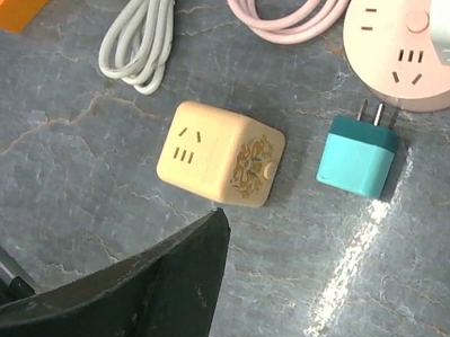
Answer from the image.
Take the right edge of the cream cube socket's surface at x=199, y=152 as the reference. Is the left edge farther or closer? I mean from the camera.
farther

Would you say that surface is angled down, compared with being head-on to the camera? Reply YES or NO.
NO

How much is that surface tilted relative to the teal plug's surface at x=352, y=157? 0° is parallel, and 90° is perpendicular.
2 degrees

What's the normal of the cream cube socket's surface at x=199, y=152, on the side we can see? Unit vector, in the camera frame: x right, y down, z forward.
[-0.60, -0.16, -0.79]

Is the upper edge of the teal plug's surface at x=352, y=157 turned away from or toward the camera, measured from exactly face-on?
away

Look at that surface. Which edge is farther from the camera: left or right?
left

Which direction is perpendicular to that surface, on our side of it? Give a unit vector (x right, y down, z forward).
[-0.59, -0.13, -0.80]

